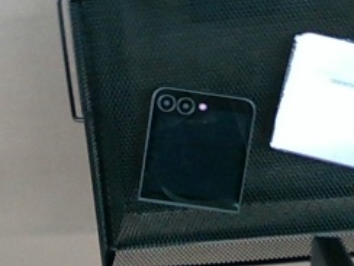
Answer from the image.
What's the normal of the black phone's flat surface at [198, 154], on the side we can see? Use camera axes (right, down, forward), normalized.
(-0.06, 0.26, -0.96)
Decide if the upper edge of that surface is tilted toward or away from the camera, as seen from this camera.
toward
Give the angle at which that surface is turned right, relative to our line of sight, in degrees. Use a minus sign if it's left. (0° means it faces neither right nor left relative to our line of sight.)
-1
